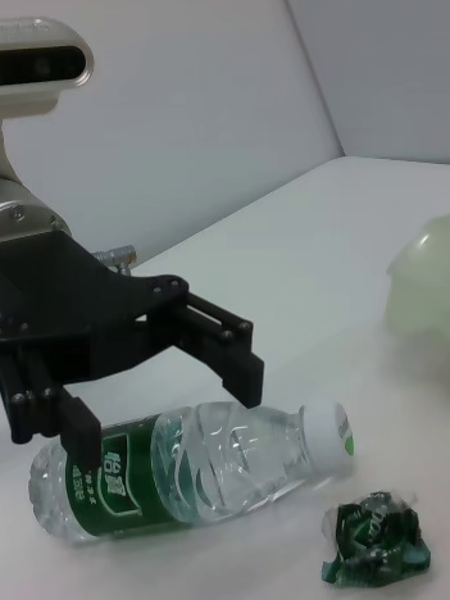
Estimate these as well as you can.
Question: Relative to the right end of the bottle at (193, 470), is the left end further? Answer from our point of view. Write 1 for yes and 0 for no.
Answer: 1

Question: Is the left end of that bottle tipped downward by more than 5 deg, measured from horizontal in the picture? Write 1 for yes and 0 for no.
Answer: 1

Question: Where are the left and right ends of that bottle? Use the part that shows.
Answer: (33, 517) and (349, 424)

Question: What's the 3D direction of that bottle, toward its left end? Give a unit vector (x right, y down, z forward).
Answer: x=-0.94, y=0.31, z=0.15

